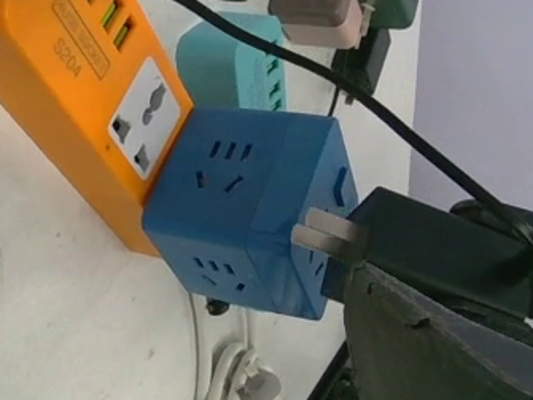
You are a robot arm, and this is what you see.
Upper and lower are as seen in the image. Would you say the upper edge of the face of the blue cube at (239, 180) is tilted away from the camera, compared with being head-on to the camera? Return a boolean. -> True
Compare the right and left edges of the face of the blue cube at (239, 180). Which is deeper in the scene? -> The left edge
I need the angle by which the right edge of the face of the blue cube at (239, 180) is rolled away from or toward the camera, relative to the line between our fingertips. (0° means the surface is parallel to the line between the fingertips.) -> 21° toward the camera
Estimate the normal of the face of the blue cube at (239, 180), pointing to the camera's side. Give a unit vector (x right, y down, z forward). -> [-0.25, -0.48, -0.84]
